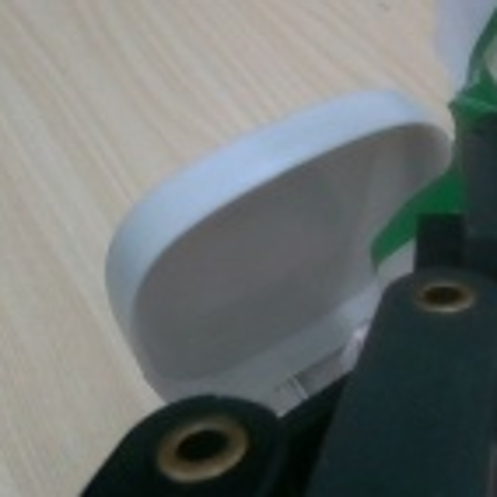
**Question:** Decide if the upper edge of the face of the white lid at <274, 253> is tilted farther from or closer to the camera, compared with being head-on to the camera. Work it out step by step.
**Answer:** Normal (right, down, forward): [0.50, 0.73, -0.47]
Result: Closer

